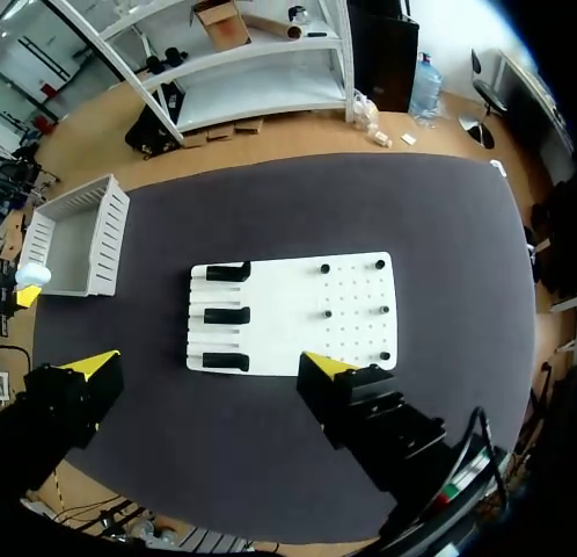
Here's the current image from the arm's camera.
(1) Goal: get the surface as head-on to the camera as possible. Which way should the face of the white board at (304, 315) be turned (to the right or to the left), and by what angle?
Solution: turn it right by 1 degree
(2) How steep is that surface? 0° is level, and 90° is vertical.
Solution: 0 degrees
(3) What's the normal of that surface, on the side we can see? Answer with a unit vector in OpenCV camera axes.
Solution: [-0.08, -0.22, -0.97]
